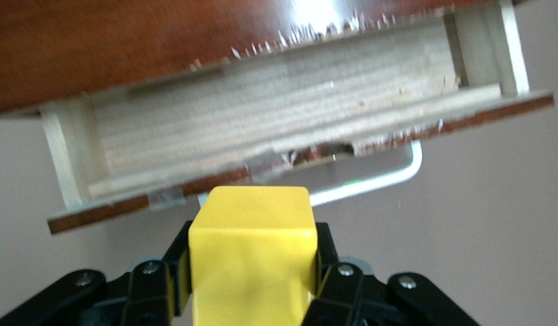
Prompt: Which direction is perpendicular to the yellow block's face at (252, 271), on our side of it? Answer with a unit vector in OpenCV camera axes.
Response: (-0.01, 0.25, -0.97)

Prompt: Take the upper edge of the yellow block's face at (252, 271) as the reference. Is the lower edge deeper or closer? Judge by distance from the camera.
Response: Deeper

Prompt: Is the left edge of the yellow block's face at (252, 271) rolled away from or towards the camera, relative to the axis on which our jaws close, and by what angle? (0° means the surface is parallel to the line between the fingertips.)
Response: Away from the camera by 1 degree

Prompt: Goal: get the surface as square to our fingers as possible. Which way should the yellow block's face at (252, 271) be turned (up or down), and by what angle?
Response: 0 degrees

